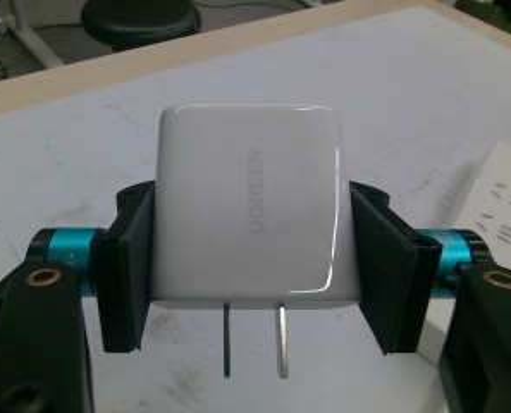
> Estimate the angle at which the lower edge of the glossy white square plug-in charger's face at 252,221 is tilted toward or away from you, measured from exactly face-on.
Toward me by 14 deg.
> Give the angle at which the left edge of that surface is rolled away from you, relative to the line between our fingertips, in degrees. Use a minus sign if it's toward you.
2
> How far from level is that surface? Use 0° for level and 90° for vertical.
26 deg.
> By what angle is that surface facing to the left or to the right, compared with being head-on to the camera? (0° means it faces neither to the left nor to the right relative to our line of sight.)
To the right by 3 deg.
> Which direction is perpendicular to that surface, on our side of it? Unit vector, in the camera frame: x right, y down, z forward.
[0.06, -0.27, -0.96]
